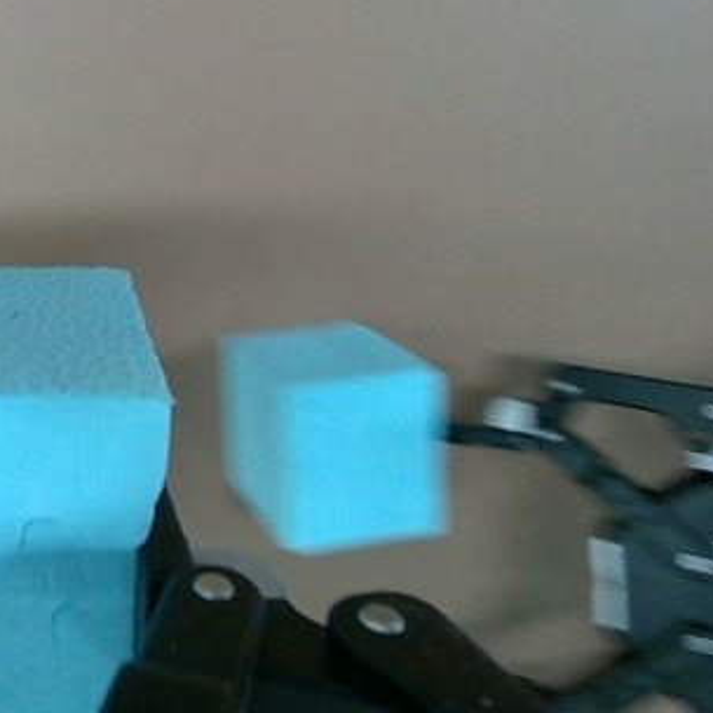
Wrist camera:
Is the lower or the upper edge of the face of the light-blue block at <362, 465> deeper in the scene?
Lower
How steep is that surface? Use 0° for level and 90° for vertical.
3°
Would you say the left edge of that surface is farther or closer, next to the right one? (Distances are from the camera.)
Closer
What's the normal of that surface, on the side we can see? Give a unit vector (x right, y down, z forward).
x=0.43, y=0.27, z=-0.86
